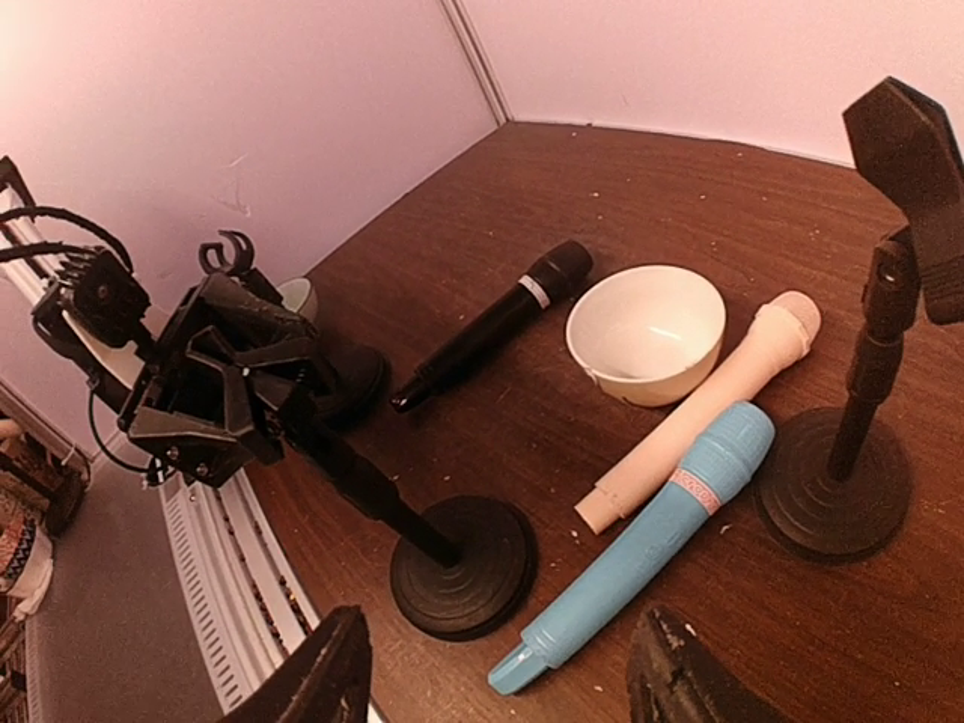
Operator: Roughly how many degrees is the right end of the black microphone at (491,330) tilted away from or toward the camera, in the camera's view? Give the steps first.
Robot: Ends: right (586,251); left (396,409)
Axis, left to right (right, down, forward): [0.77, -0.64, 0.07]
Result: 7° away
